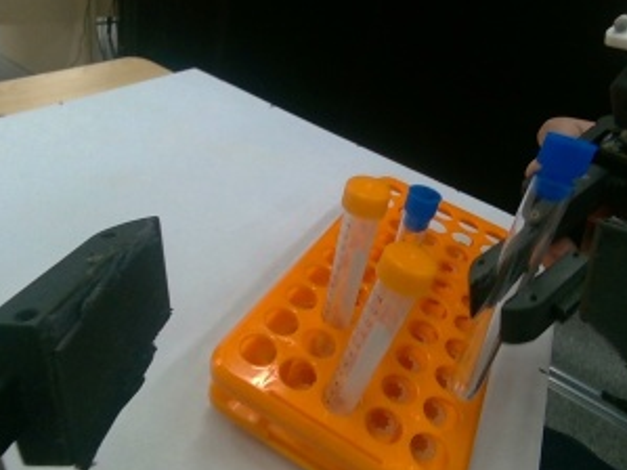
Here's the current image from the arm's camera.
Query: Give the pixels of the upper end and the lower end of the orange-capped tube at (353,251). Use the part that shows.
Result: (371,177) and (334,326)
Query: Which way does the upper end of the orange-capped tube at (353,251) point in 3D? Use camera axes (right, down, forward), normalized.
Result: (0.13, -0.77, -0.62)
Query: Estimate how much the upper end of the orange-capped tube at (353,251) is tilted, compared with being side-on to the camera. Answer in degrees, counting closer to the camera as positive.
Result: 41
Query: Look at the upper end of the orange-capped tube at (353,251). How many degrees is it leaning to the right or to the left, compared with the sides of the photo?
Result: To the right by 14°
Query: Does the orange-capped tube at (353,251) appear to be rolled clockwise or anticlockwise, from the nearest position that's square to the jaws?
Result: Clockwise
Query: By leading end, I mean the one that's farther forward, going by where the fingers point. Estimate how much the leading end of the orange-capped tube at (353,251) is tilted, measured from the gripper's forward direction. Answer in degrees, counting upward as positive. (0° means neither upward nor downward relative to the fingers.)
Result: -70
